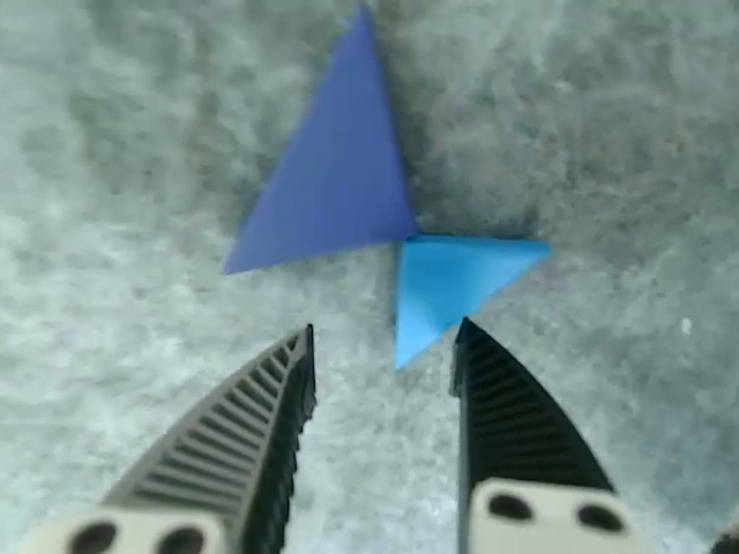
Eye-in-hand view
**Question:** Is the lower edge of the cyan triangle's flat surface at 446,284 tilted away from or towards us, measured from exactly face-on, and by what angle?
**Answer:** away by 23°

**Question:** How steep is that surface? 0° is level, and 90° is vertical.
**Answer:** 1°

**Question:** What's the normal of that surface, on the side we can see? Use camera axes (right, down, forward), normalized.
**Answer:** x=-0.08, y=0.38, z=-0.92

